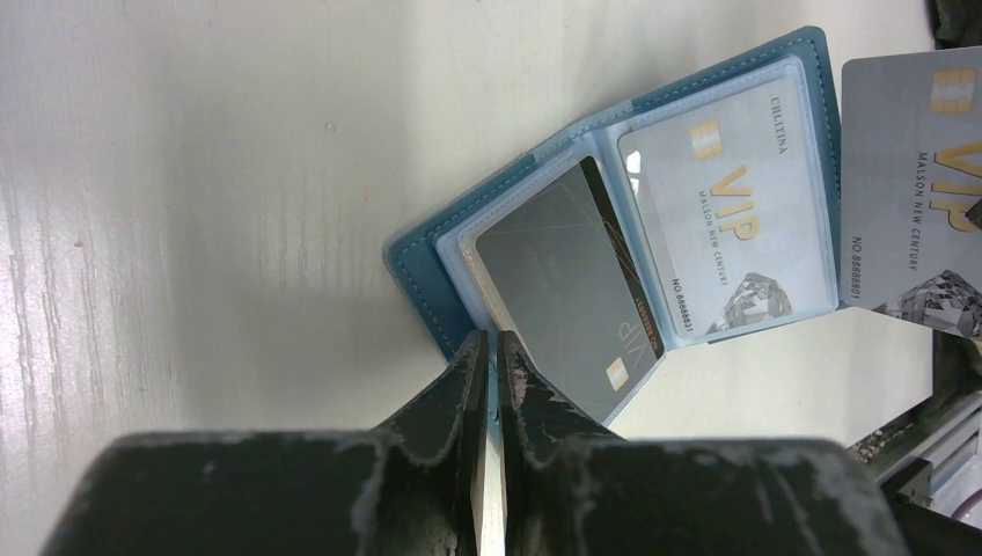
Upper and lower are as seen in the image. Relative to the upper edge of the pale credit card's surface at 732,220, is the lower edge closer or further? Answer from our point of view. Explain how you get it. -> Normal (right, down, forward): [-0.21, 0.47, -0.86]
Result: further
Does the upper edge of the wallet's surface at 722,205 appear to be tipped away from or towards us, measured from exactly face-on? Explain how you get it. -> Normal (right, down, forward): [-0.20, 0.47, -0.86]
Result: towards
